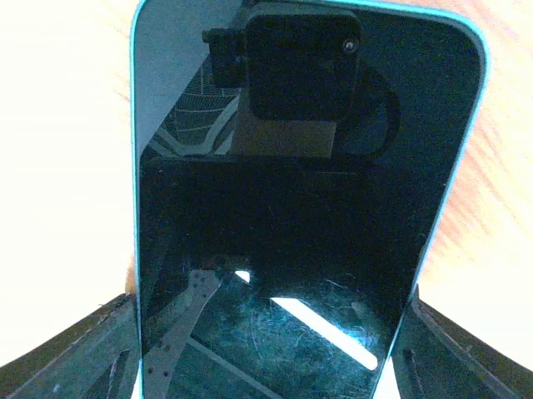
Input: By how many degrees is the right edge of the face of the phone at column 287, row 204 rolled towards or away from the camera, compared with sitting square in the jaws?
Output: 3 deg towards
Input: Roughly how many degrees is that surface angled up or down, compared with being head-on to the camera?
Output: 19 deg down
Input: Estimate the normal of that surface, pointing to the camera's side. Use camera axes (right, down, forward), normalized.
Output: (-0.07, 0.31, -0.95)
